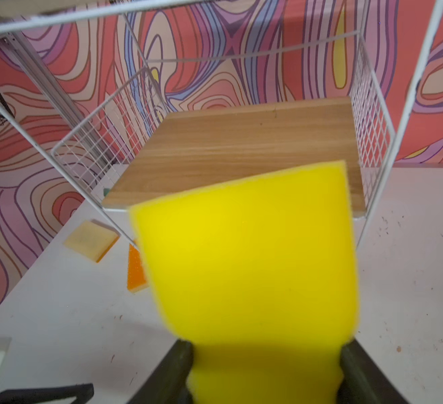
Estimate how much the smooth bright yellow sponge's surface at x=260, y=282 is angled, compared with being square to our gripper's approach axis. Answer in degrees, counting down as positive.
-20
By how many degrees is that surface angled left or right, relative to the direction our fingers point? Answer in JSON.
{"direction": "left", "degrees": 3}
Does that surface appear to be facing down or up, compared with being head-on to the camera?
down
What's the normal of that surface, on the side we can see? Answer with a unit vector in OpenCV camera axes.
(-0.20, 0.13, -0.97)
